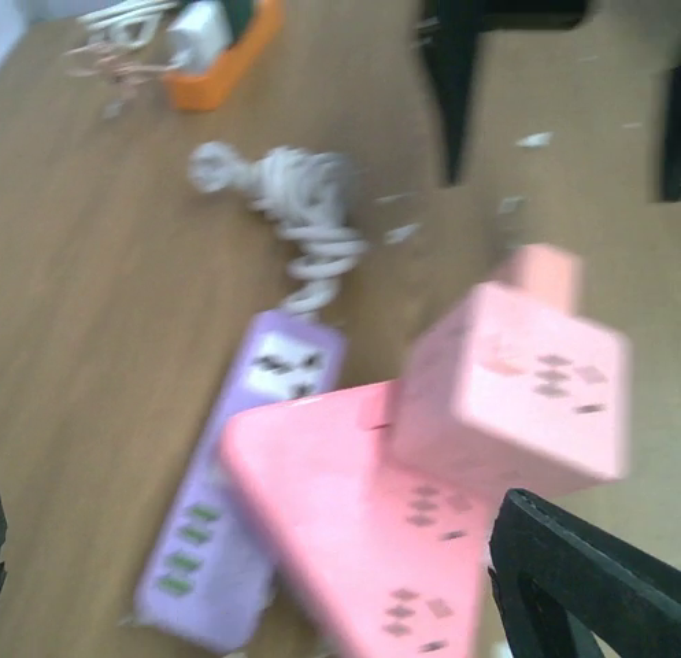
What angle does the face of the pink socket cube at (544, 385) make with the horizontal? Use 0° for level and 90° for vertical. 25 degrees
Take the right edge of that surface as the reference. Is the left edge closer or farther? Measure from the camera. closer
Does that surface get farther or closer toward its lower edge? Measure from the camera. closer
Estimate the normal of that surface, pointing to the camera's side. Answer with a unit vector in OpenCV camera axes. (0.32, -0.46, -0.83)
